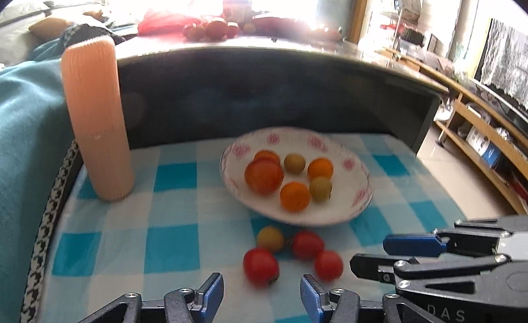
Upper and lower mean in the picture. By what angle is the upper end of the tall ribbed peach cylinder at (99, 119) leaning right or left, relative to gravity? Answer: 5 degrees right.
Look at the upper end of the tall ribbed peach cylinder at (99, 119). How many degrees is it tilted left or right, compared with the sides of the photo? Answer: 8 degrees left.
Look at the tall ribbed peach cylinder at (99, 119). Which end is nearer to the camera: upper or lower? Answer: The upper end.
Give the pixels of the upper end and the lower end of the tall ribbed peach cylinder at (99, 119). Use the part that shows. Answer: (93, 37) and (117, 201)
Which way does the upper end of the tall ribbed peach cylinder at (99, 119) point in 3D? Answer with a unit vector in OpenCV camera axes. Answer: (0.17, -0.84, -0.52)
